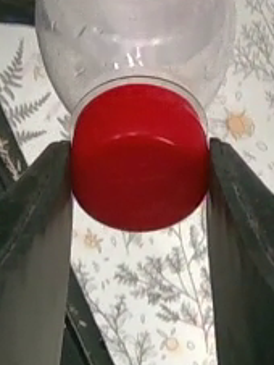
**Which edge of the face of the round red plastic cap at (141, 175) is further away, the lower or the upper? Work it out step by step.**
Normal (right, down, forward): x=0.07, y=0.63, z=-0.77
Result: Lower

